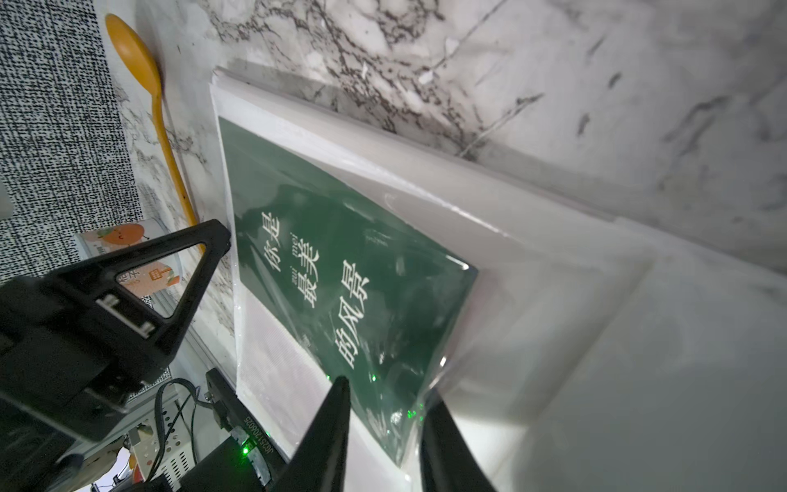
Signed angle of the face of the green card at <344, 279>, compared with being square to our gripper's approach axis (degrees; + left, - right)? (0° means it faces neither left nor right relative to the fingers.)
36
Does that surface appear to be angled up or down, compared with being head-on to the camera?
Down
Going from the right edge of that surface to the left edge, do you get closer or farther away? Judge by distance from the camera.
Farther away
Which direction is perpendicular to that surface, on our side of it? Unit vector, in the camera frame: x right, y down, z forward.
[-0.56, 0.28, -0.78]
